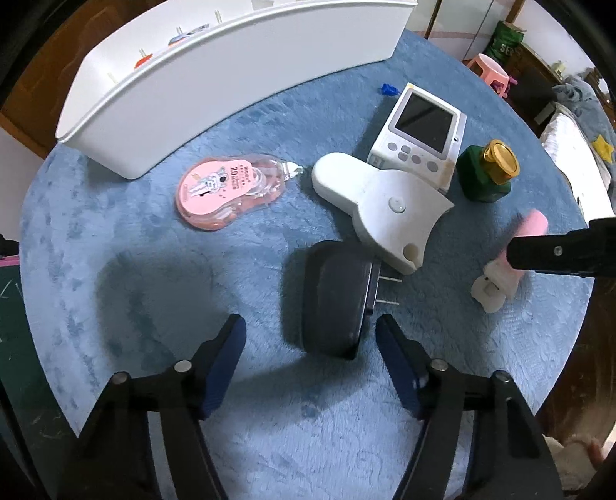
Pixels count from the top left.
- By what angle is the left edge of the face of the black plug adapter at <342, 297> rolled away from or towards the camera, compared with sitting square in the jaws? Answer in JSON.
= {"direction": "away", "degrees": 5}
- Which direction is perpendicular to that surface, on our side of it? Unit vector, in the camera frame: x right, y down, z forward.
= [-0.07, -0.20, -0.98]
